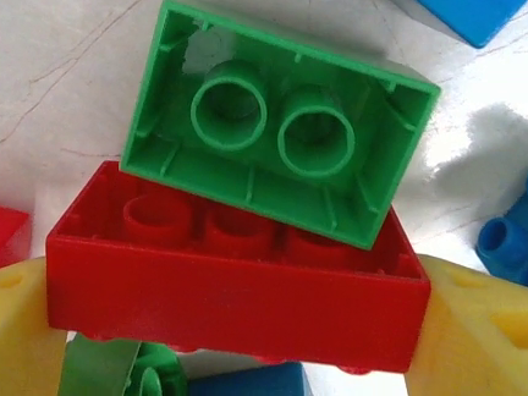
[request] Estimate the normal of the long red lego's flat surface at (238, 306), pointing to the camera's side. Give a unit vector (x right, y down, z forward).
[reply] x=0.01, y=0.41, z=-0.91
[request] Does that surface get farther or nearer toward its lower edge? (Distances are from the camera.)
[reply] farther
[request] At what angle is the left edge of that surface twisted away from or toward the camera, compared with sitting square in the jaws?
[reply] away by 3 degrees
